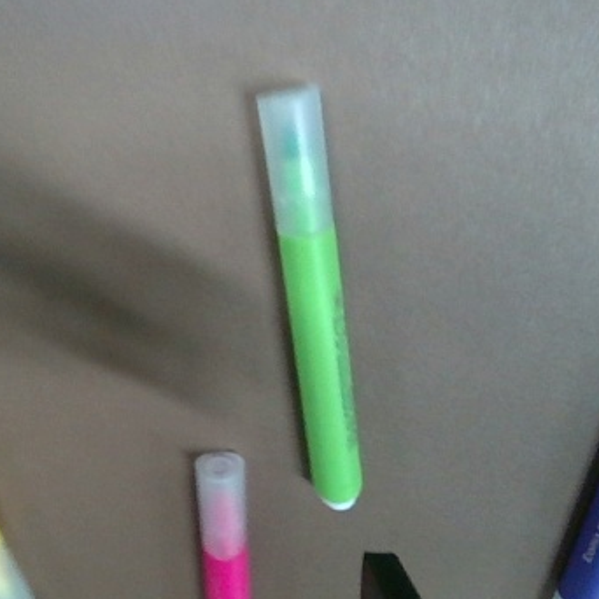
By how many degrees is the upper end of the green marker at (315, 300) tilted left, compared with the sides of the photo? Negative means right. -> 7
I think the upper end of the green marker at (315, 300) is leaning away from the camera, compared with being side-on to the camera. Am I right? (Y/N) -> N
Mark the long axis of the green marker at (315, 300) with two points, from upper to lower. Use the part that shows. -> (287, 87) and (342, 510)
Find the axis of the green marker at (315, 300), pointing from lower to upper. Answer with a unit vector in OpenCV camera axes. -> [-0.13, -0.89, -0.44]
